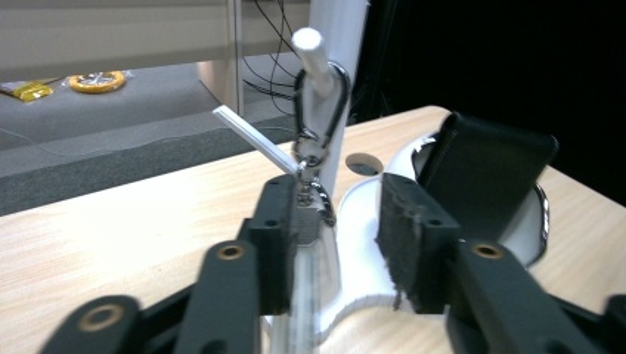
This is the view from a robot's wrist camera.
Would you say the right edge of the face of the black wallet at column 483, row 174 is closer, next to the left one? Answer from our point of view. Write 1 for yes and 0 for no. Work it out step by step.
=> Normal (right, down, forward): (0.17, 0.43, -0.89)
Result: 0
